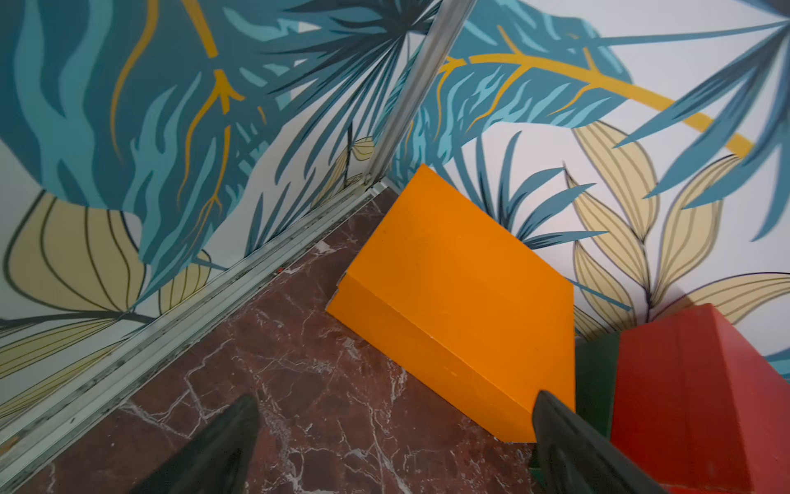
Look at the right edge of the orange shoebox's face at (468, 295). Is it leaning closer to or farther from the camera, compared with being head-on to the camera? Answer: farther from the camera
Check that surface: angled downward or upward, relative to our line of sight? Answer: upward
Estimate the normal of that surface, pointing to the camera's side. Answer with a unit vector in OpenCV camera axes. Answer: [0.43, -0.49, -0.76]
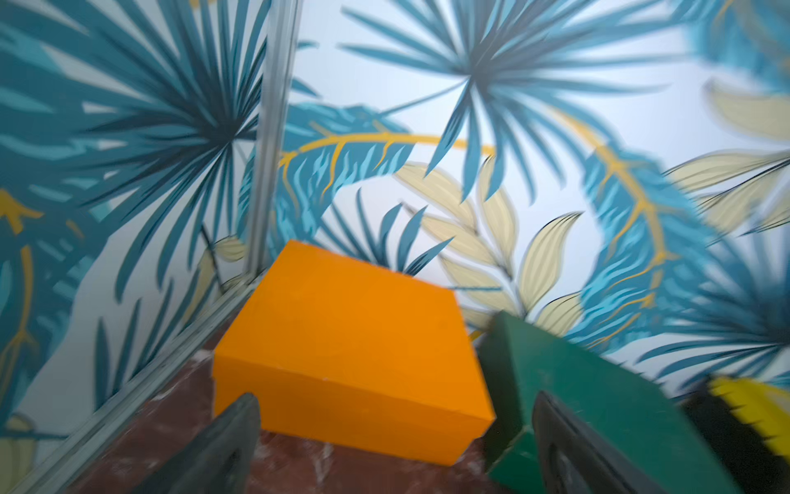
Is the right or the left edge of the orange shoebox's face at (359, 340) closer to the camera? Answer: the left edge
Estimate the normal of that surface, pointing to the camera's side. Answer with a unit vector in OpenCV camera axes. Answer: [0.34, -0.82, -0.45]
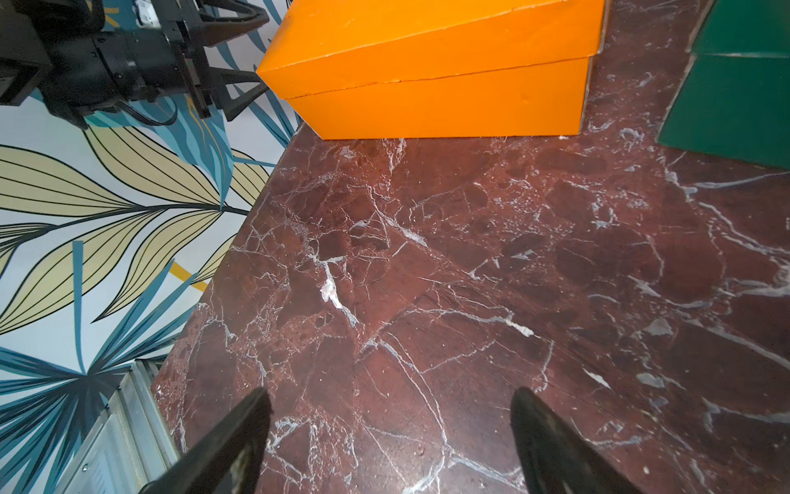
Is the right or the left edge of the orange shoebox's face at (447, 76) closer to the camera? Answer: the right edge
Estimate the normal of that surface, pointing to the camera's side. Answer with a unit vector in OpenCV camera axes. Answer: [-0.33, 0.92, -0.19]
